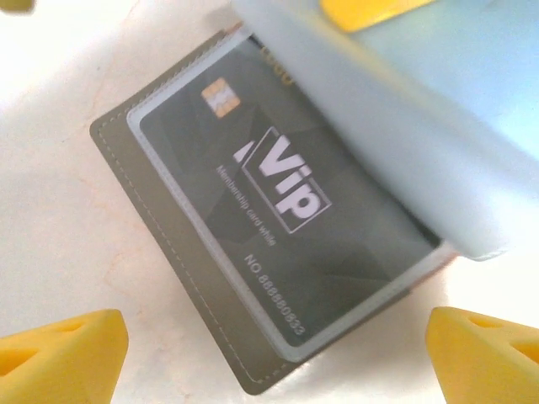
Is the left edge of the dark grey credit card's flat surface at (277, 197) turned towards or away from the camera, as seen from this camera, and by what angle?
away from the camera by 7°

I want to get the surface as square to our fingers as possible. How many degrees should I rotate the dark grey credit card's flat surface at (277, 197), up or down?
turn it down by 23°

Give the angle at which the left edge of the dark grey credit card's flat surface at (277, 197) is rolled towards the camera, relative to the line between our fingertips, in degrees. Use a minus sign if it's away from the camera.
-8

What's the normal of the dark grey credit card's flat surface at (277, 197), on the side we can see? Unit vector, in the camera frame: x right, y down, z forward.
x=-0.15, y=0.04, z=-0.99

